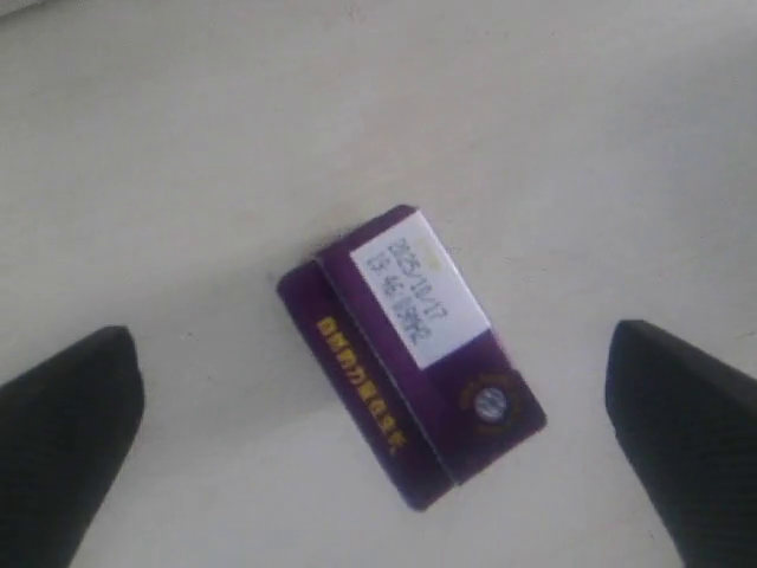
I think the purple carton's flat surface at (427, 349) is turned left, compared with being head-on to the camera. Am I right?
no

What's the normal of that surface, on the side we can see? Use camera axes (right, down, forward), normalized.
(0.08, 0.01, -1.00)

